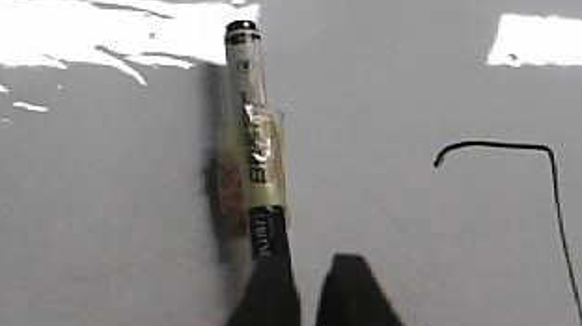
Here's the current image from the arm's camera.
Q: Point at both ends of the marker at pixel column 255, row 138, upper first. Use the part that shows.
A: column 238, row 21 and column 273, row 258
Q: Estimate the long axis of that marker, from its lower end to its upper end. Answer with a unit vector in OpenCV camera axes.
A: x=-0.15, y=-0.94, z=0.31
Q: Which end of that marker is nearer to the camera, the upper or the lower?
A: The lower end
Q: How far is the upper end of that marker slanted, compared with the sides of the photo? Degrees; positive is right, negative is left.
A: -8
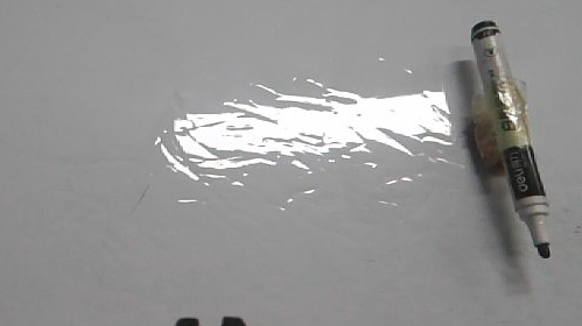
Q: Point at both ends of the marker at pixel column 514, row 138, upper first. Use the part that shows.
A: column 482, row 21 and column 546, row 258
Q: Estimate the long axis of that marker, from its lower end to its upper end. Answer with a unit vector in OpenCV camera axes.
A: x=-0.10, y=-0.91, z=0.41
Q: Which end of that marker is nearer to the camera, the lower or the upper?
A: The lower end
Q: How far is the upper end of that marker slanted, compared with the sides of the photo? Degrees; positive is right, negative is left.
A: -15
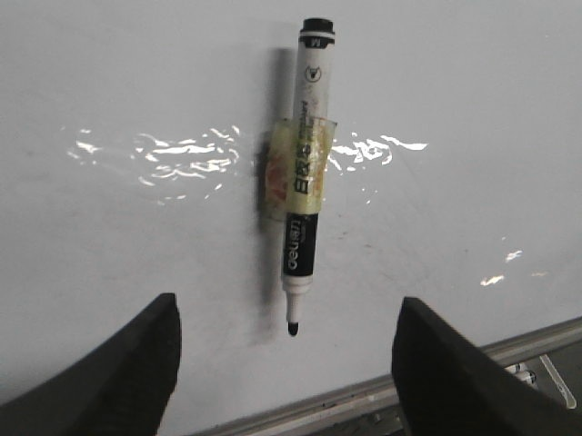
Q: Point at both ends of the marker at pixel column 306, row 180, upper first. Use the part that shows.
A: column 319, row 18 and column 293, row 335
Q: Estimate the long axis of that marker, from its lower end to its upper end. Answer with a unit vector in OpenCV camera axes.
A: x=0.08, y=-0.99, z=-0.13
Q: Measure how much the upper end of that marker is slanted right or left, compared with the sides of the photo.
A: 5 degrees right
